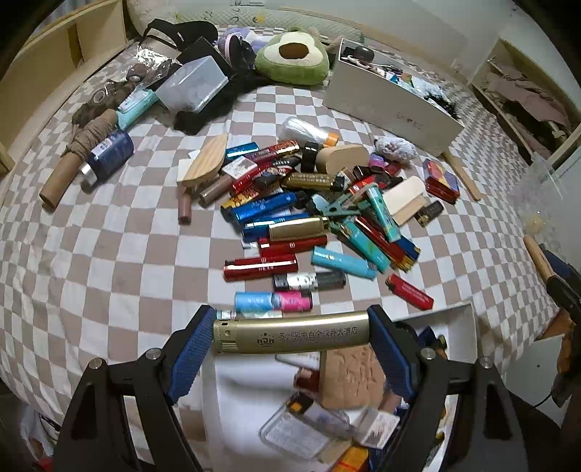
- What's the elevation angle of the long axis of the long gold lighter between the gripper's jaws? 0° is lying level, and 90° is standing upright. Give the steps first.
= Ends: left (212,339); right (370,325)
Axis, right to left (right, down, forward): x=-0.99, y=0.10, z=0.02
Up: x=0.17, y=-0.45, z=-0.88
Result: 13 degrees
